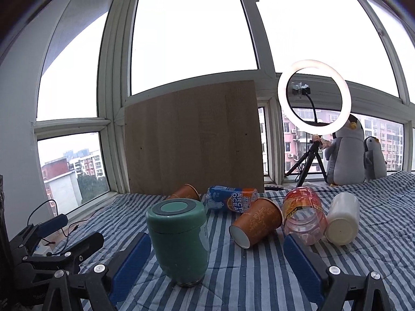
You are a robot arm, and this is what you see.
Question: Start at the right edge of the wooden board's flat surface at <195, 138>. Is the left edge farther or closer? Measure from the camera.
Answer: farther

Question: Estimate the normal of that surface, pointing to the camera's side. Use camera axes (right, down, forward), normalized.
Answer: (-0.23, 0.00, -0.97)

